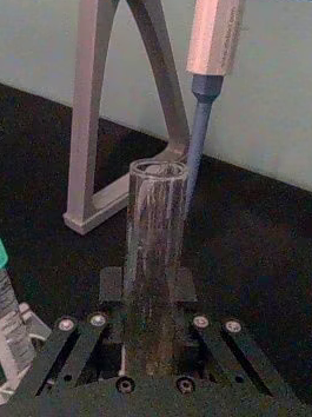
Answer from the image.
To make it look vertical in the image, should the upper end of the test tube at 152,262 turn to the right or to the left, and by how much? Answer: turn it left by 3 deg
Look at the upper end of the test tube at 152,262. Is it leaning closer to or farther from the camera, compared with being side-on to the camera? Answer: closer
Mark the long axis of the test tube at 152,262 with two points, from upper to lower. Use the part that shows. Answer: 158,160 and 146,375
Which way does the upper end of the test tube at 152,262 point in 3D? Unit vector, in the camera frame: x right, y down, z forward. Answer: [0.06, -0.94, -0.33]
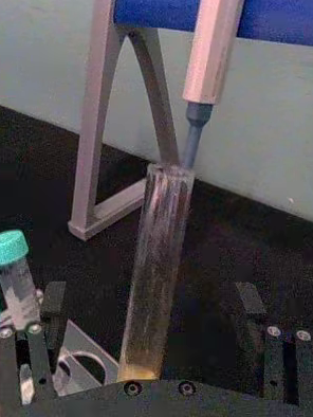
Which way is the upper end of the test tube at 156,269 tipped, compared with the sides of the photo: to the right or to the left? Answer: right
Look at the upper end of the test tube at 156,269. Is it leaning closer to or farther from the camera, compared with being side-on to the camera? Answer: closer
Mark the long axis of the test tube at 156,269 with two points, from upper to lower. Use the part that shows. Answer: 174,165 and 136,384
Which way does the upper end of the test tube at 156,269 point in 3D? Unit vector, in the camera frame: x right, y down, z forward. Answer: [0.15, -0.91, -0.38]
